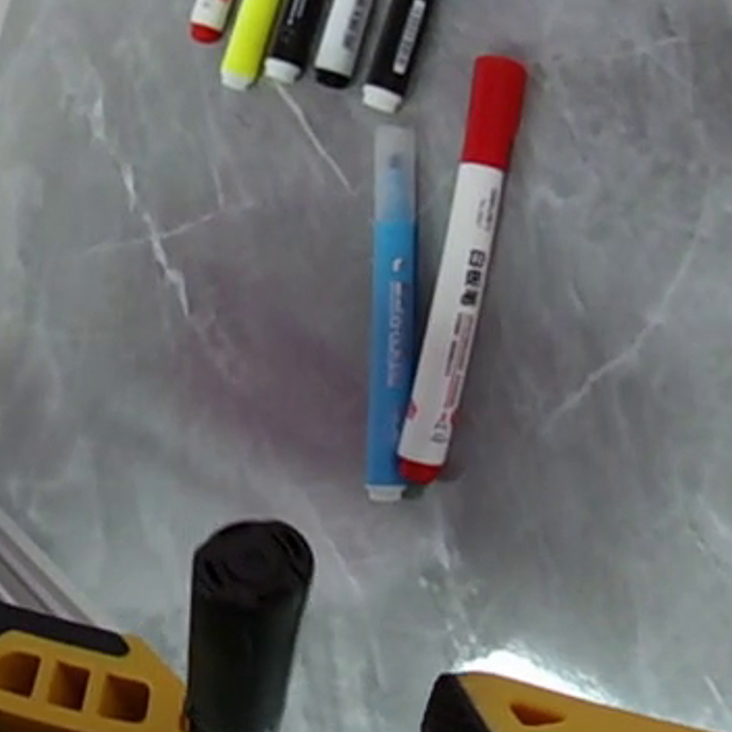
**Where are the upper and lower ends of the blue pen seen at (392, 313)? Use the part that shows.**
(394, 125) and (382, 500)

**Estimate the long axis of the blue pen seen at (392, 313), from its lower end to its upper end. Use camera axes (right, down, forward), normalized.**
(0.04, -1.00, 0.07)

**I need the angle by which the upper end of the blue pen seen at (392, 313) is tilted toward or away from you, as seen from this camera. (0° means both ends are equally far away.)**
8° away

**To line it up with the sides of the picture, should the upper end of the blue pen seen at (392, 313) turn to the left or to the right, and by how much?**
Turn it 2° left

